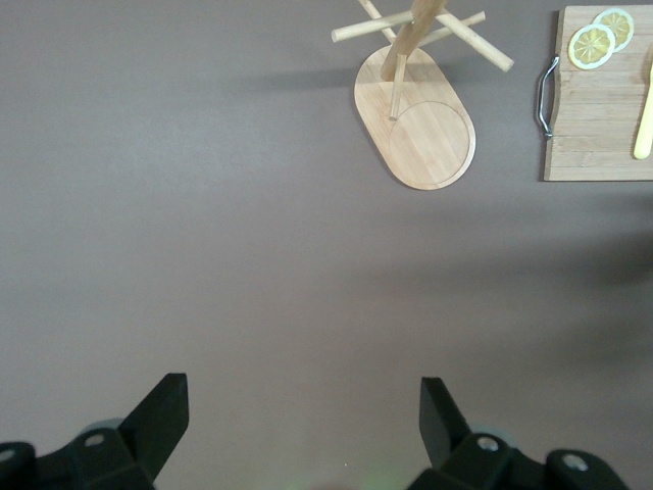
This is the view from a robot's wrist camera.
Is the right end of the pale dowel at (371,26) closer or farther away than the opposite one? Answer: Farther away
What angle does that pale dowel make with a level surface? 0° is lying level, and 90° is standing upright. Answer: 22 degrees
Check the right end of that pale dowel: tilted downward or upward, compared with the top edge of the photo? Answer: Upward
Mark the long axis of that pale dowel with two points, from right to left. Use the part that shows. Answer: (412,15) and (331,36)
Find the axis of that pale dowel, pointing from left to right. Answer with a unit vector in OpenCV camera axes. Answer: x=0.87, y=-0.39, z=0.30
